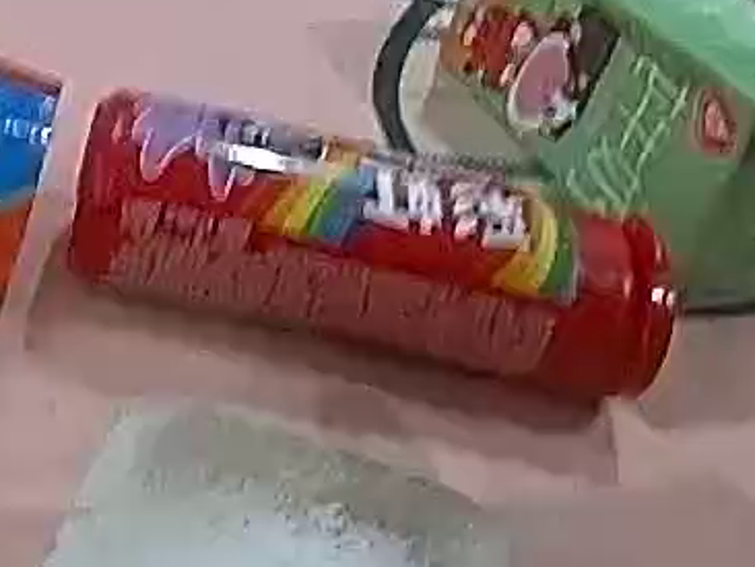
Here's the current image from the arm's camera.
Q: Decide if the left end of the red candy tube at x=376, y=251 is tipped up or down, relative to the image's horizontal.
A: Up.
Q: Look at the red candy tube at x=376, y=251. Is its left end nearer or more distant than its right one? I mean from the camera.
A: Nearer.
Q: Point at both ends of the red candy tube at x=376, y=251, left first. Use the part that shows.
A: x=77, y=184 and x=672, y=332
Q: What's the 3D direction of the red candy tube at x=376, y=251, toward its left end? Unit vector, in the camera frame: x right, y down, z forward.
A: [-0.95, -0.23, -0.22]
